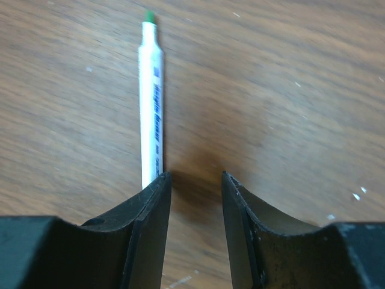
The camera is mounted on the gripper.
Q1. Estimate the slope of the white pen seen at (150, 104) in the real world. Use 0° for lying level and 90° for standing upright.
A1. 2 deg

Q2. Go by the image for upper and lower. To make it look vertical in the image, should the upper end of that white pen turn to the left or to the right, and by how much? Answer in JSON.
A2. {"turn": "none", "degrees": 0}

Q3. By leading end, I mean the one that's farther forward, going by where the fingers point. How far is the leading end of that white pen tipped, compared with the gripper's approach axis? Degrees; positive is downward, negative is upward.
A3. -50

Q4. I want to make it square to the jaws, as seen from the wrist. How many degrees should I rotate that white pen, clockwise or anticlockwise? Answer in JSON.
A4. {"turn": "anticlockwise", "degrees": 3}

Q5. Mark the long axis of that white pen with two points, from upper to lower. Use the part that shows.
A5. (151, 11) and (150, 187)

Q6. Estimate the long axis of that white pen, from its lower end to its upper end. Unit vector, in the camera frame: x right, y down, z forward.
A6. (0.03, -0.98, -0.17)

